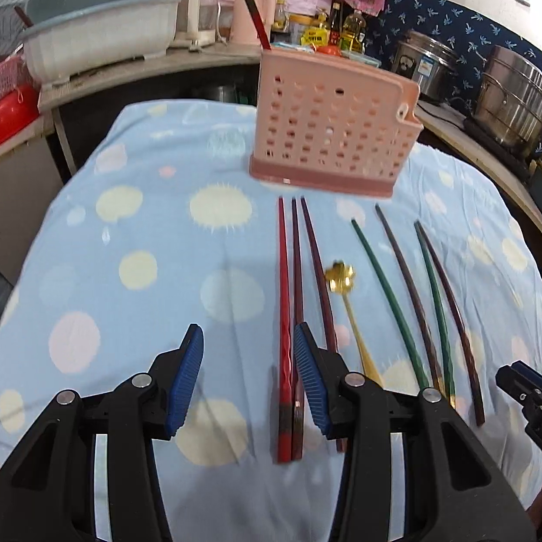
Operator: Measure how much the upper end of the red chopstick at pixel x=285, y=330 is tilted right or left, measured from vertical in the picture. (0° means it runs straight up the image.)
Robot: 1 degree left
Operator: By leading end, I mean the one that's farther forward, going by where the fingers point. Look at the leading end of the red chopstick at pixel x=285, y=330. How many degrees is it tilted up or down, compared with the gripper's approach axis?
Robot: 36 degrees up
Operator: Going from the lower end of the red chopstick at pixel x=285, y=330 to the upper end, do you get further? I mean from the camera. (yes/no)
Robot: Yes
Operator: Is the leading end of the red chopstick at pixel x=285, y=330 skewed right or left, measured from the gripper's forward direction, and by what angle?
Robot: 4 degrees right
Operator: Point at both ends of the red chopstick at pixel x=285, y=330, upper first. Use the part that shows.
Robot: x=279, y=197 and x=284, y=462
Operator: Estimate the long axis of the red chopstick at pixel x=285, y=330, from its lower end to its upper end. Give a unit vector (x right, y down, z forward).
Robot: x=0.00, y=-0.81, z=0.59
